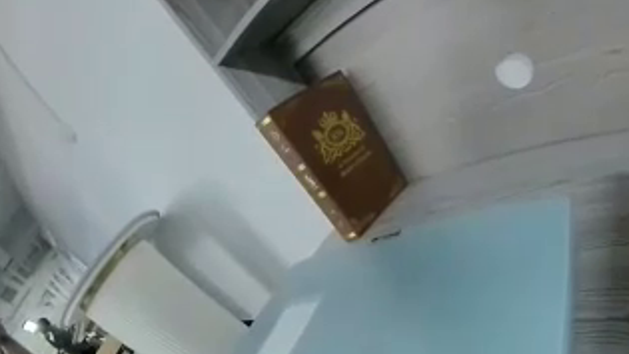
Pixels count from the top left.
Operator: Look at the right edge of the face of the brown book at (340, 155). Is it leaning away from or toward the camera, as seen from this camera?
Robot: Away
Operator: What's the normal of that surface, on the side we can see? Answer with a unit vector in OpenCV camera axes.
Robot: x=0.48, y=-0.24, z=-0.84
